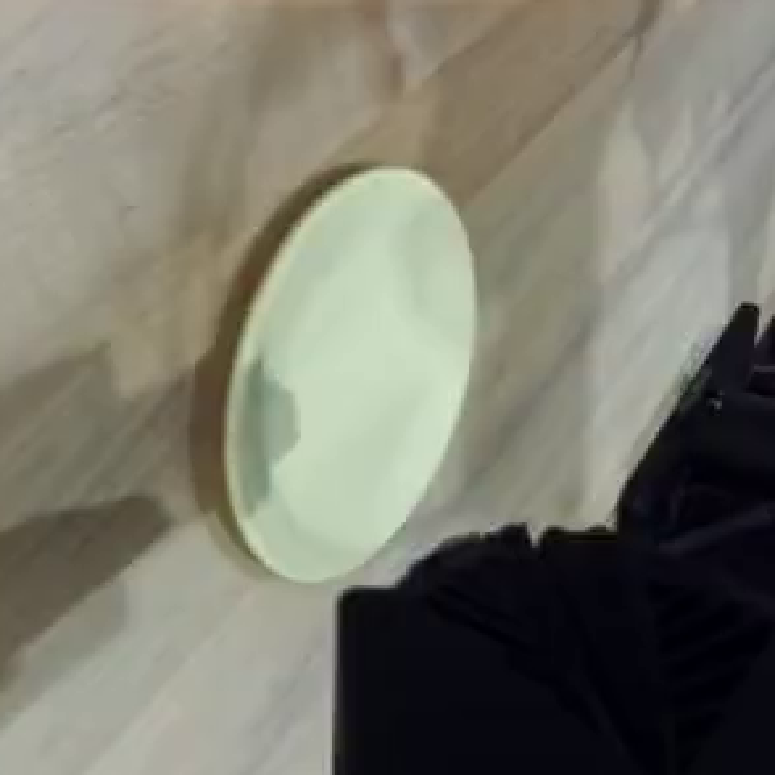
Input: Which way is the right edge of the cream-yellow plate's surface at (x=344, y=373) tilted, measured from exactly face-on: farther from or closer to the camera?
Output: Farther from the camera.
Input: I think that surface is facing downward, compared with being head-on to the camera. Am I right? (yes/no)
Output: Yes.
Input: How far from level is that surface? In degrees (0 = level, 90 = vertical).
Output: 4°.
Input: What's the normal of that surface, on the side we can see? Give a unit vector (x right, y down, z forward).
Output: [0.80, 0.28, -0.53]
